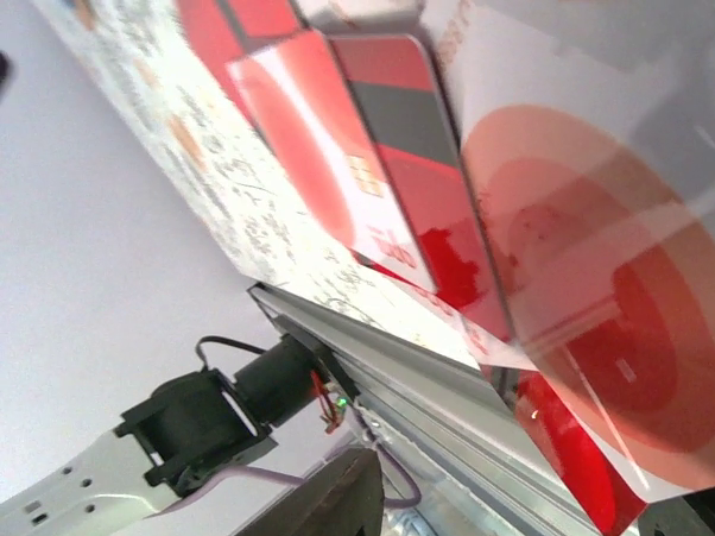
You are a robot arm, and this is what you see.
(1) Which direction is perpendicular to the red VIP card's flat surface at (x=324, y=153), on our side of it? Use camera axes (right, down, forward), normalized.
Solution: x=-0.81, y=0.54, z=-0.22
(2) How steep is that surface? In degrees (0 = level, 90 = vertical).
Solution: 1°
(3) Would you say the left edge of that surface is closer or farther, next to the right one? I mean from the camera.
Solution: farther
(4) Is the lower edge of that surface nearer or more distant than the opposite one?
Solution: more distant
